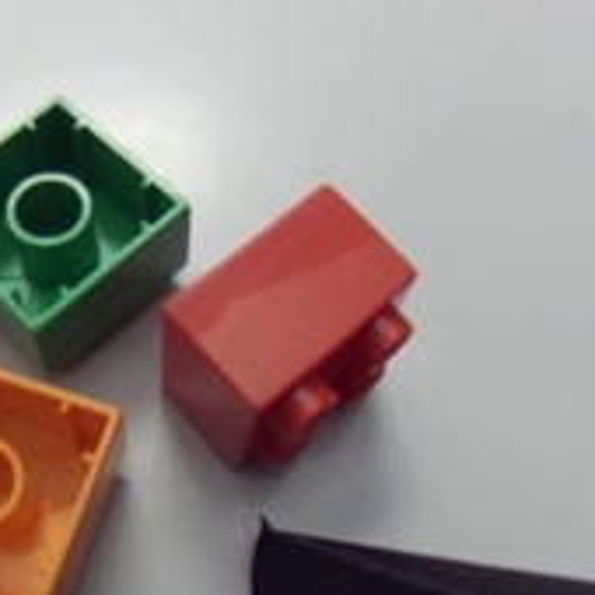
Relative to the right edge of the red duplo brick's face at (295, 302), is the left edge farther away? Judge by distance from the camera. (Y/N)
N
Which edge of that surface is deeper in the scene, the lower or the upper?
the upper edge
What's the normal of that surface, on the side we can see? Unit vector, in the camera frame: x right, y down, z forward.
x=0.15, y=-0.44, z=-0.88
